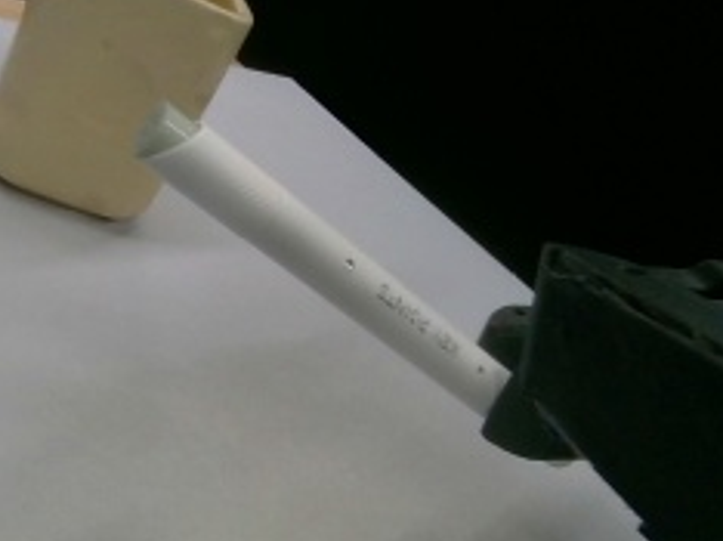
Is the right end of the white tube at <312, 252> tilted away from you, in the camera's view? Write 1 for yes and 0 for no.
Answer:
1
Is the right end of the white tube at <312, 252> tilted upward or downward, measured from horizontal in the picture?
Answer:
Down
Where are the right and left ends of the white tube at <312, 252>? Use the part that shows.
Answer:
<498, 396> and <145, 123>
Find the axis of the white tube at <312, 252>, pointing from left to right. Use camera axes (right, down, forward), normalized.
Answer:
(0.62, 0.51, 0.60)
